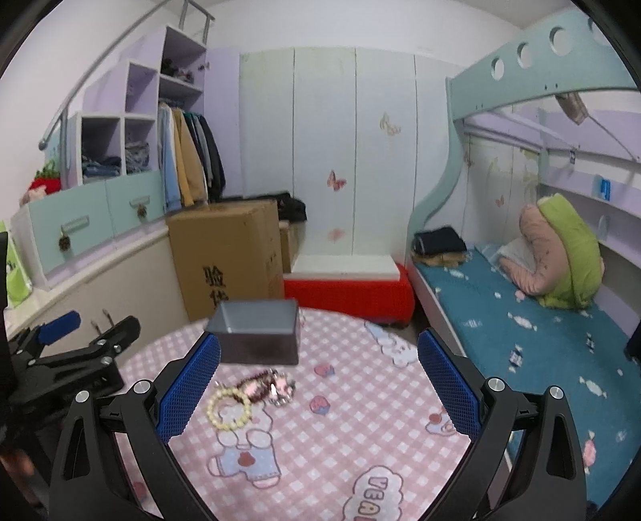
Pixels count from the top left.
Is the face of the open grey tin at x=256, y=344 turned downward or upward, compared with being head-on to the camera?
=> down
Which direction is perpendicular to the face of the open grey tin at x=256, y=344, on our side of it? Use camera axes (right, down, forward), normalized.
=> x=0.04, y=0.36, z=-0.93
